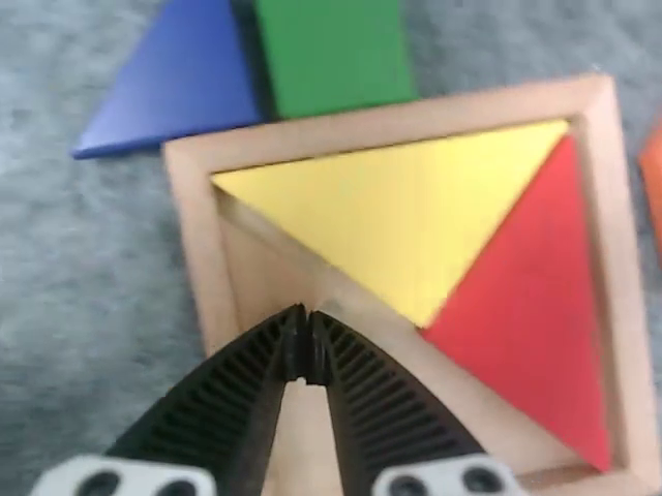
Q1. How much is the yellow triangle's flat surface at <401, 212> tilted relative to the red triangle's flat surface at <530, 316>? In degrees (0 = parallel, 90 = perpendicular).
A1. 0°

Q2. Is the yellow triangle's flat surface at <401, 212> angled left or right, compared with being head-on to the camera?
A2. right

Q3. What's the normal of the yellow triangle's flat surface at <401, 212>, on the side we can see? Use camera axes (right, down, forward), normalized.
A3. x=0.09, y=0.02, z=-1.00

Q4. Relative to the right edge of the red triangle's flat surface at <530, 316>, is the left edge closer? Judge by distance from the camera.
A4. yes

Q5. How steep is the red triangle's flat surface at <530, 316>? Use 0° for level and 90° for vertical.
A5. 2°

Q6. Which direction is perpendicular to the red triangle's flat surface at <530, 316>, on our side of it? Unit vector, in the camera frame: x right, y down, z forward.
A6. x=0.09, y=0.03, z=-1.00

